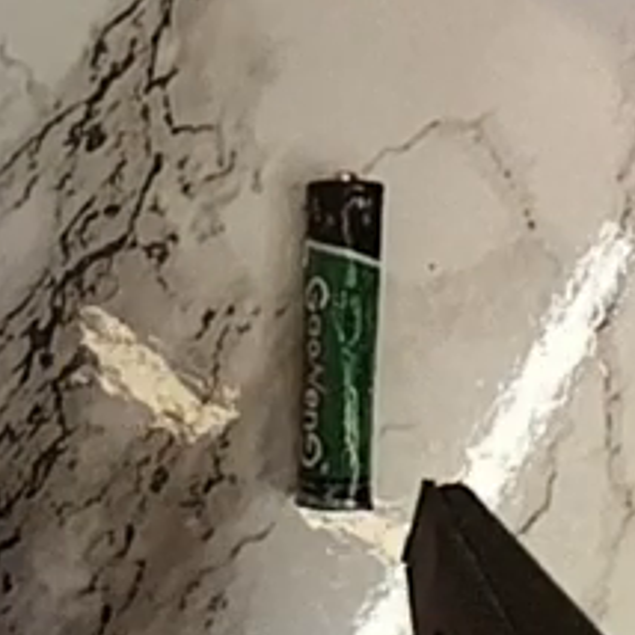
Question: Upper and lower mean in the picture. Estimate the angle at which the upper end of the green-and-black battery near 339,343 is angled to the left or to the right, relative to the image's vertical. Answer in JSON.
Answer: {"direction": "right", "degrees": 1}

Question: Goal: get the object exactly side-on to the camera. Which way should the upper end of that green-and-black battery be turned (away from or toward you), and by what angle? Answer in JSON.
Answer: {"turn": "away", "degrees": 5}

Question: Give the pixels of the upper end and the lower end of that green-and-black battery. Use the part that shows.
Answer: 341,176 and 335,509

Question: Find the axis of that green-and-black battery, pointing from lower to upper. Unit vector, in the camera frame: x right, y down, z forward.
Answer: (0.01, -1.00, -0.07)

